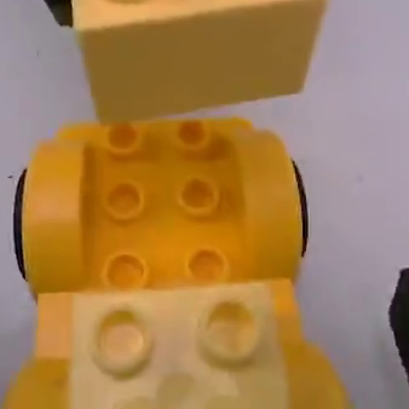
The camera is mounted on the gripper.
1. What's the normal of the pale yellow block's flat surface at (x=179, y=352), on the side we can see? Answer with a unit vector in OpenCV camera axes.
x=0.05, y=-0.47, z=-0.88
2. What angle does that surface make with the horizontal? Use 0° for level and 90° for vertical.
2 deg
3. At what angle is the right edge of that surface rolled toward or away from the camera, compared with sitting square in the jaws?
1 deg away from the camera
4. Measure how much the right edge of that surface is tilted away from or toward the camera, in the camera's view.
0 deg
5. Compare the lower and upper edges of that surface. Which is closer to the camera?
the lower edge
